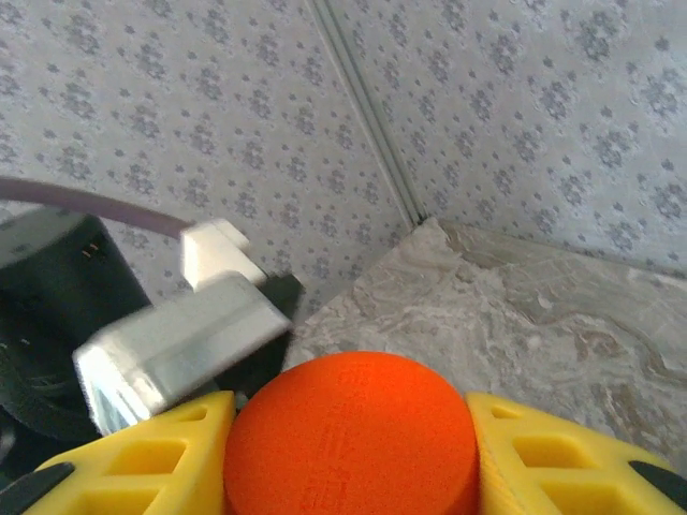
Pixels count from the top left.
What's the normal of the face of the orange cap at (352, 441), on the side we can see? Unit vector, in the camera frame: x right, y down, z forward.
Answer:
x=-0.07, y=-0.85, z=-0.53
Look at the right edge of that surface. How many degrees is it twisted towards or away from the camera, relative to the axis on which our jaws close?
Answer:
Towards the camera by 3 degrees.
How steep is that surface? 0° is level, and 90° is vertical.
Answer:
21 degrees.
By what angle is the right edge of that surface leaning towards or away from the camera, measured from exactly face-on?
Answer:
Towards the camera by 4 degrees.
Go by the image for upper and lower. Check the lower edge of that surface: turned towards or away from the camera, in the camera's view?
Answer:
Towards the camera.
